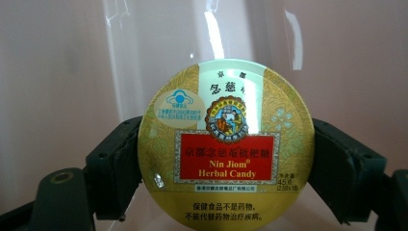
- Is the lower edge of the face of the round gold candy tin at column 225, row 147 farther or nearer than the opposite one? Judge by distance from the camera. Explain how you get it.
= Normal (right, down, forward): [0.05, 0.08, -1.00]
Result: Farther
